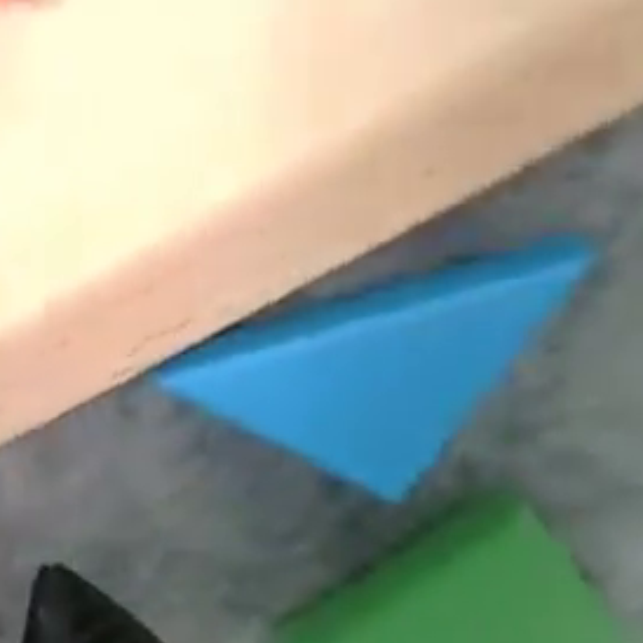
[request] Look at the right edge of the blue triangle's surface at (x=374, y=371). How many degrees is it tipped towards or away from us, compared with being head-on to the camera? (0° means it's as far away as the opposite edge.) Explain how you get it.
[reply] Normal (right, down, forward): (0.36, 0.28, -0.89)
Result: away by 25 deg
